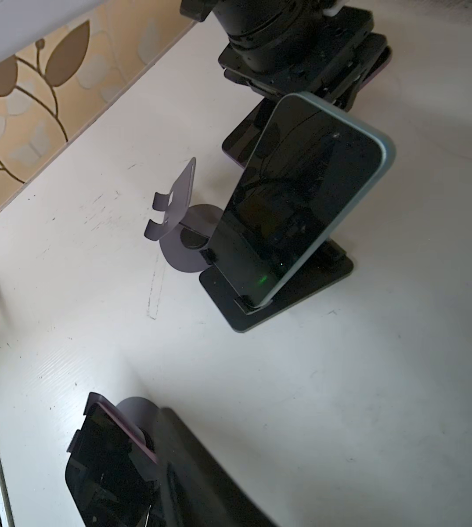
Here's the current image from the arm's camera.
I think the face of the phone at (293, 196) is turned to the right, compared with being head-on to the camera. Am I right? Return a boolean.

False

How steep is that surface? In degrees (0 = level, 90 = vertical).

57°

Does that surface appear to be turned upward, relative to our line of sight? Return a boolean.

False

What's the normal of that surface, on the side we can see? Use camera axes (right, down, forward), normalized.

[-0.72, 0.25, -0.65]

